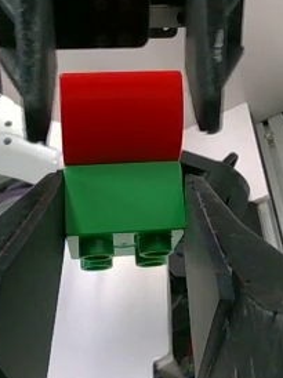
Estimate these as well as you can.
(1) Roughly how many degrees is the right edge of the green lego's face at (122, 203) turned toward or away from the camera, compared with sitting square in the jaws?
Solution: 4° away from the camera
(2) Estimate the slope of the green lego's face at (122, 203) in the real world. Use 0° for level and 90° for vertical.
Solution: 47°
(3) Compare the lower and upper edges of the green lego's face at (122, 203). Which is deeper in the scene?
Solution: The upper edge
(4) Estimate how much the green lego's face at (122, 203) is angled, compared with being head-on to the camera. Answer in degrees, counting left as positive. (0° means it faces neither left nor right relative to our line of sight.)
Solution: -2
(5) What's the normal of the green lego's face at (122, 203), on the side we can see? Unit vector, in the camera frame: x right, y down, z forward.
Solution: x=0.06, y=-0.31, z=-0.95
